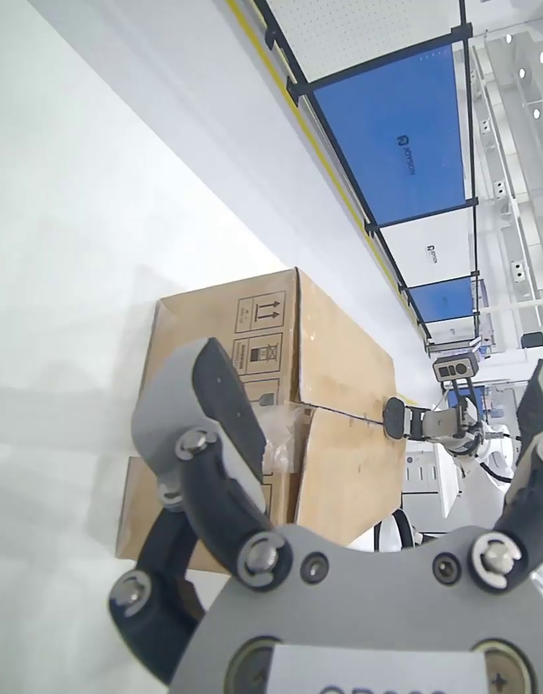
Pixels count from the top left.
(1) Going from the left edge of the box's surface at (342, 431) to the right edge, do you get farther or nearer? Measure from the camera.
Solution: Farther
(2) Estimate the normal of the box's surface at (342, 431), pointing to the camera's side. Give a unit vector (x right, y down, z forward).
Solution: (0.81, -0.13, -0.57)
